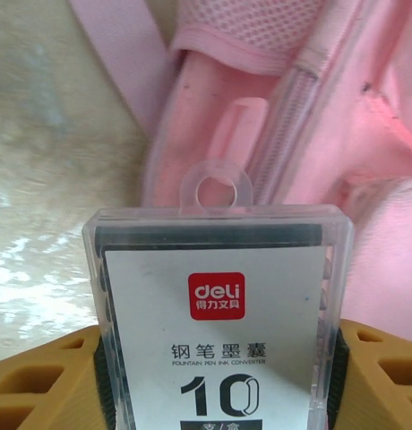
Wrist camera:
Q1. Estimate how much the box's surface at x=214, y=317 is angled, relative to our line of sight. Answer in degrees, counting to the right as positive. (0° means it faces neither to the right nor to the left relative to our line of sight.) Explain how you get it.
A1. Normal (right, down, forward): (0.00, 0.32, -0.95)
Result: 1

